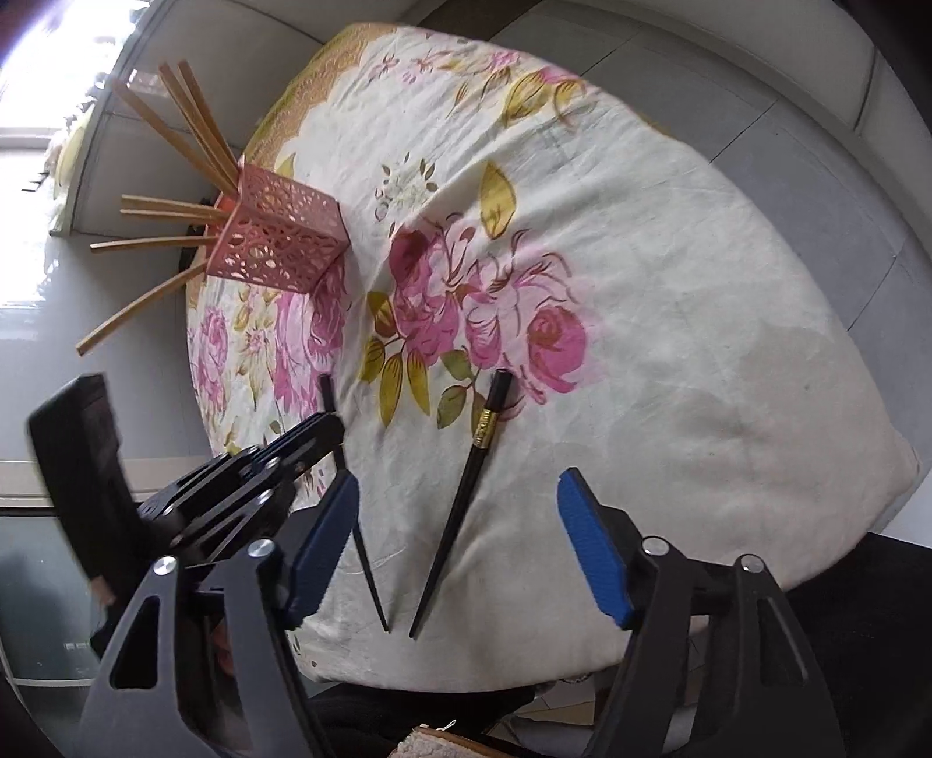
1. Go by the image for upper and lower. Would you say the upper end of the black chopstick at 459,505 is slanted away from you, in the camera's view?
no
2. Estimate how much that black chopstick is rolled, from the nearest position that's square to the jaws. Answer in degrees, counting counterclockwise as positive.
-16
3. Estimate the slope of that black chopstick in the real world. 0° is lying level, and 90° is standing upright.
1°
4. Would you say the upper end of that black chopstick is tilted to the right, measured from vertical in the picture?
yes
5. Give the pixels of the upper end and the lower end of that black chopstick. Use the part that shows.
505,369 and 410,637
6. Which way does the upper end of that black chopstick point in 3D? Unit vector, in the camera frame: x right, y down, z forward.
[0.29, -0.94, -0.17]
